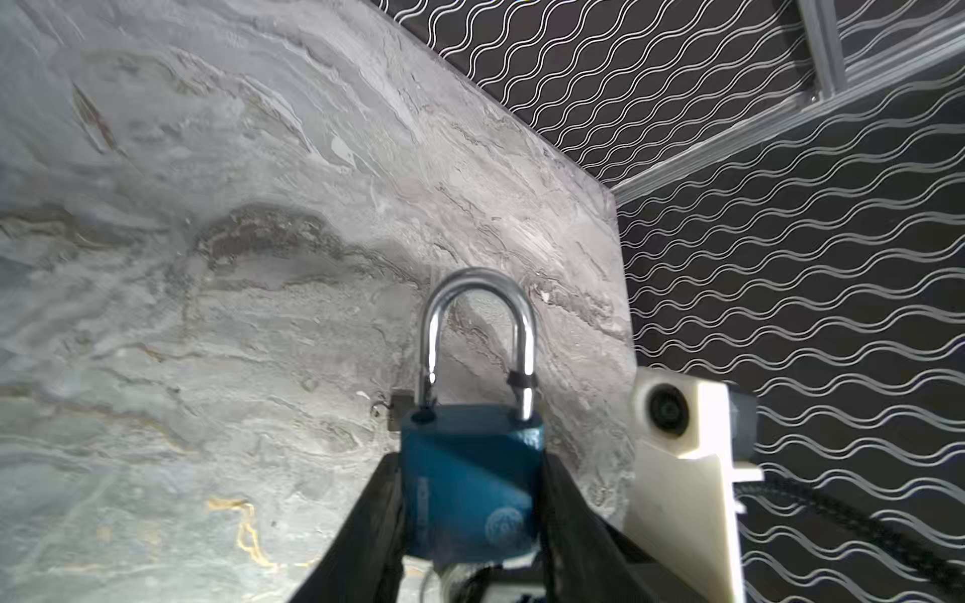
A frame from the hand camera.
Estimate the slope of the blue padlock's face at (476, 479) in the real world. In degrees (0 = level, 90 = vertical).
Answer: 42 degrees
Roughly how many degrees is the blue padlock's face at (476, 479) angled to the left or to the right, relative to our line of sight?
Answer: Right by 2 degrees
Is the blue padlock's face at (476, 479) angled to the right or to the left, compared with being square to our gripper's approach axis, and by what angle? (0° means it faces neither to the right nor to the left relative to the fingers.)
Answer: Right by 1 degree
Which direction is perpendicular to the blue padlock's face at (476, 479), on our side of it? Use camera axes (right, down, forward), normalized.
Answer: (0.05, 0.02, -1.00)
